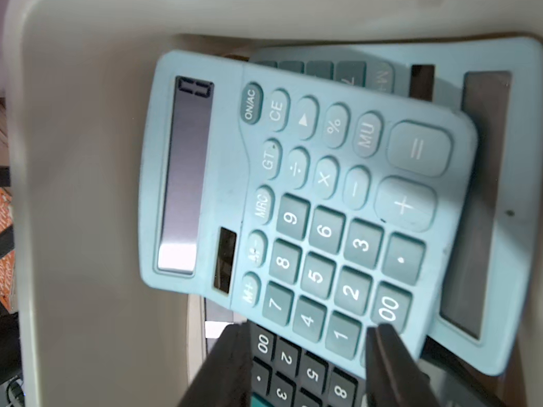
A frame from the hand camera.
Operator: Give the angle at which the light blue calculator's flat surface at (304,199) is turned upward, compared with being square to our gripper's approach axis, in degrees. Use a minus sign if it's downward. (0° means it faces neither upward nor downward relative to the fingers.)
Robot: 20
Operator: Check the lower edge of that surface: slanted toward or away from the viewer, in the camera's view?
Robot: Away
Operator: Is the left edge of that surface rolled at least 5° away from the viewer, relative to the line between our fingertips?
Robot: Yep
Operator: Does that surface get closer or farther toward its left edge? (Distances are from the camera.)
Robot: Farther
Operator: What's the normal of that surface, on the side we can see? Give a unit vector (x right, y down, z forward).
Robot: x=-0.53, y=0.22, z=-0.82
